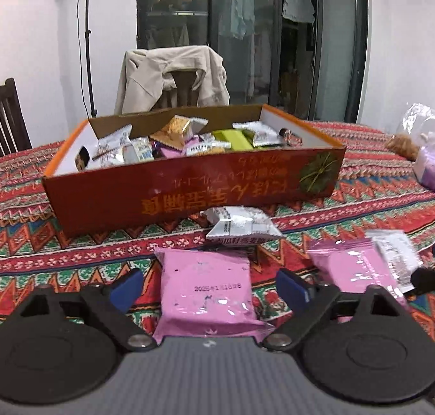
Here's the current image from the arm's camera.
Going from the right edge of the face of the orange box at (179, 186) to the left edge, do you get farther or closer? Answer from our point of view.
Closer
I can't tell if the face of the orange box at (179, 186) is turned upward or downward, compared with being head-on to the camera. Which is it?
Downward
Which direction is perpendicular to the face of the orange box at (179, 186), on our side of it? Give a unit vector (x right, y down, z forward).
(0.30, 0.59, -0.75)
